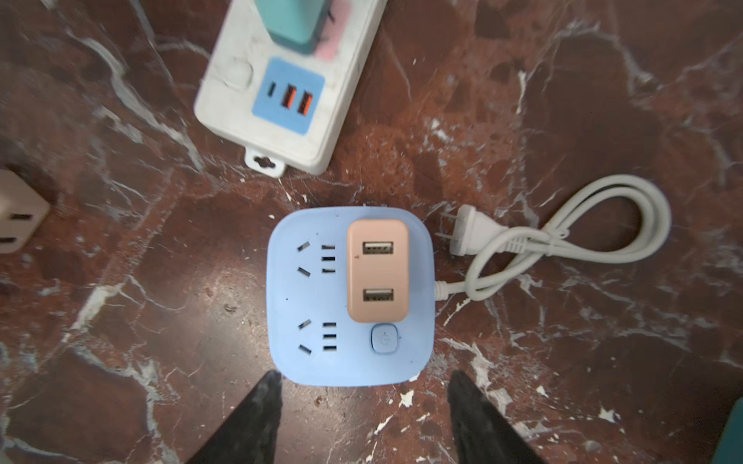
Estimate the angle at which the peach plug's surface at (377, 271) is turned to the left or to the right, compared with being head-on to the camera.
5 deg to the right
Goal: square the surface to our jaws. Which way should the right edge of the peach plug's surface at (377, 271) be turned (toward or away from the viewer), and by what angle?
turn it 1 deg toward the viewer
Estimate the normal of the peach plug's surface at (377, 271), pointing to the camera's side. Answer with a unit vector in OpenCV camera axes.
x=0.06, y=0.03, z=-1.00
